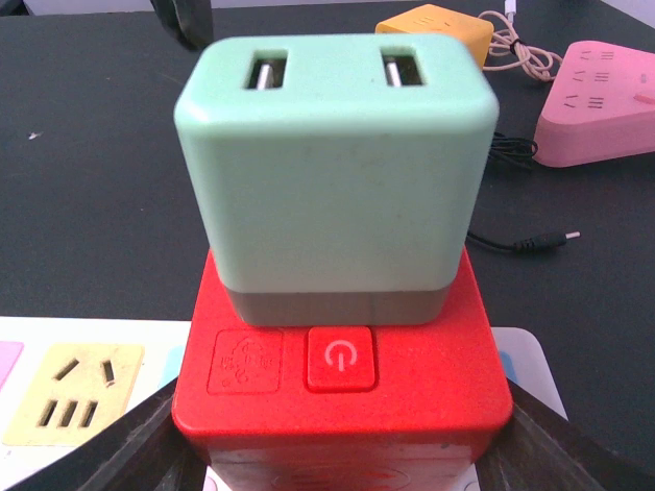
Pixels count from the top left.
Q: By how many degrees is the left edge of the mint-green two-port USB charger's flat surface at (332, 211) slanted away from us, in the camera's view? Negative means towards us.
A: -1
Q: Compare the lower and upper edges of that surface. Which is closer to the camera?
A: upper
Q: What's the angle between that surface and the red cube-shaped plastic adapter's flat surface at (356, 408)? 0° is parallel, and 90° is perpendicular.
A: 88°
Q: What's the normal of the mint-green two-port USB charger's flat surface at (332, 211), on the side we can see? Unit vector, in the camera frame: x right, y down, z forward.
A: x=0.01, y=0.70, z=-0.71
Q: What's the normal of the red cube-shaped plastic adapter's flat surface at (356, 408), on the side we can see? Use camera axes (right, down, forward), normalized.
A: x=-0.02, y=-0.68, z=-0.73
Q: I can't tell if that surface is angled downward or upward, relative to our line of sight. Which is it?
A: up
